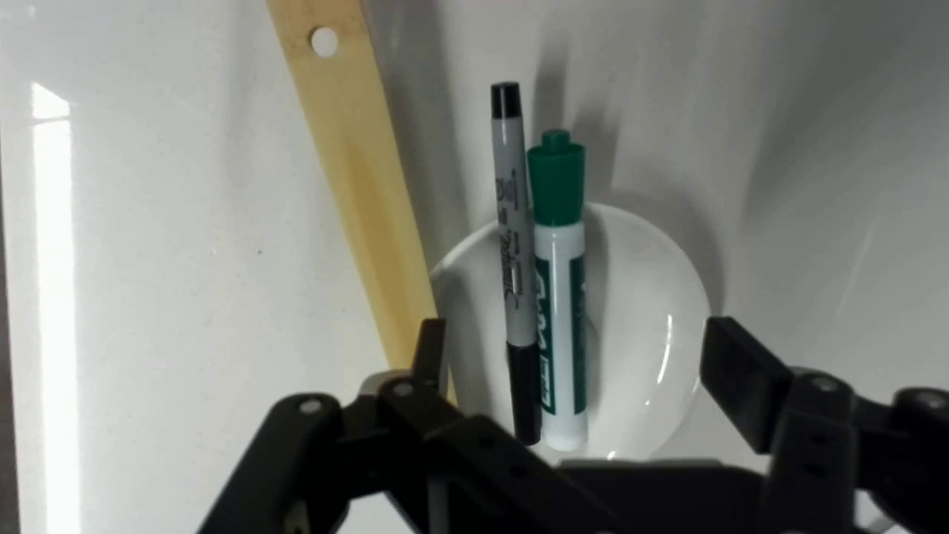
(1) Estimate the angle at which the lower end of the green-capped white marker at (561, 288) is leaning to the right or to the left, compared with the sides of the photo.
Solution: 2 degrees to the right
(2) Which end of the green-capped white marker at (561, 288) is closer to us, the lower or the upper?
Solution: the upper end
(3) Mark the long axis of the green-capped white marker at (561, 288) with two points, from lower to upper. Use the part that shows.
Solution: (567, 450) and (554, 129)
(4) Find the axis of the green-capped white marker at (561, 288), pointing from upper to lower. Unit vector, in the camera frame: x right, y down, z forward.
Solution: x=0.09, y=0.94, z=0.32
